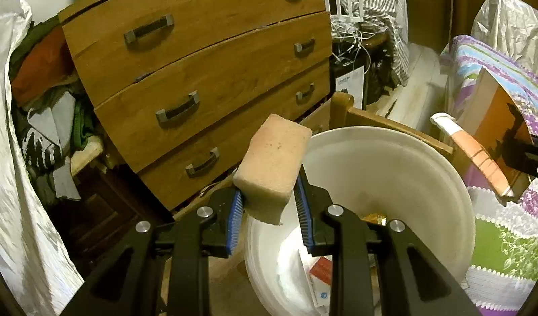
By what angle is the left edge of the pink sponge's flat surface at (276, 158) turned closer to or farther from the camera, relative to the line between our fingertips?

Closer by 7 deg.

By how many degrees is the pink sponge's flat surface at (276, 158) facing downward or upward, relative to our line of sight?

Up by 34 deg.

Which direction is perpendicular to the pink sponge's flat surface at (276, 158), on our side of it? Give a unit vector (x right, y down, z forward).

(0.12, -0.56, -0.82)

